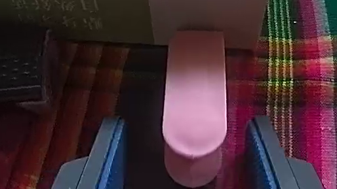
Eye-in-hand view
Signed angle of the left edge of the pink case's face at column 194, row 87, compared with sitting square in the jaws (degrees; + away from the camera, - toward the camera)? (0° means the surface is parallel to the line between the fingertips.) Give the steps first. Normal (right, down, forward): x=-0.01, y=-0.62, z=-0.78
Line between the fingertips: x=1.00, y=0.01, z=-0.03
Result: -1
